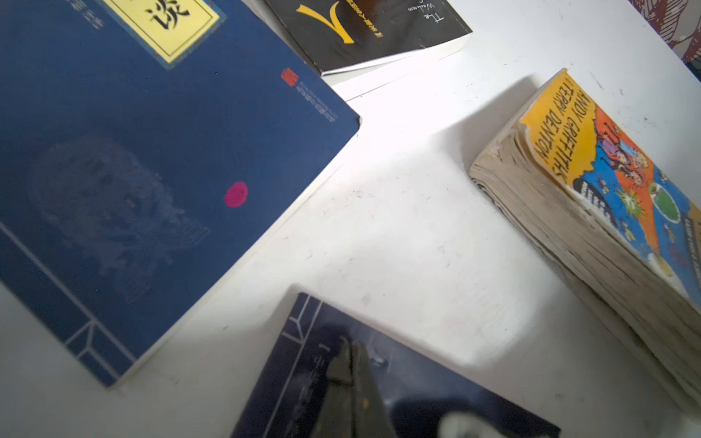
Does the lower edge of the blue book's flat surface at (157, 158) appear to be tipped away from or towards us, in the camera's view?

Towards.

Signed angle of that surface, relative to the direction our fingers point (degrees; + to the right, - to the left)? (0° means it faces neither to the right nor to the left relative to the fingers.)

16

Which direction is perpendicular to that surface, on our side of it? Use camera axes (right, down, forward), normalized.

(0.21, -0.22, -0.95)

